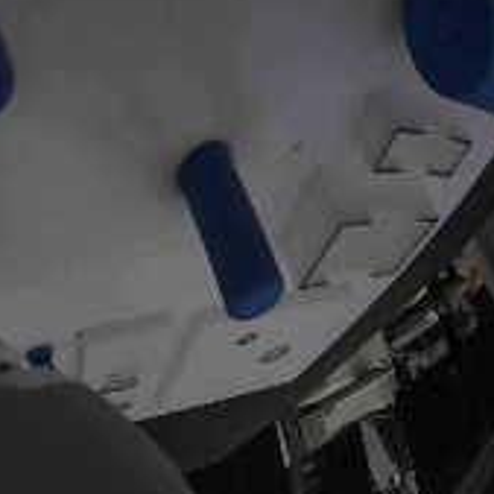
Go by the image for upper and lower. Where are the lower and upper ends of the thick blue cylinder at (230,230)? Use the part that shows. (263,313) and (192,151)
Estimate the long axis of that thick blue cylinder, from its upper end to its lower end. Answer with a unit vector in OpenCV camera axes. (0.44, 0.82, -0.38)
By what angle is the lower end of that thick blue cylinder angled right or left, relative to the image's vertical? Right by 24 degrees
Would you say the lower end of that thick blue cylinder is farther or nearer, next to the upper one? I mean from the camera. Nearer
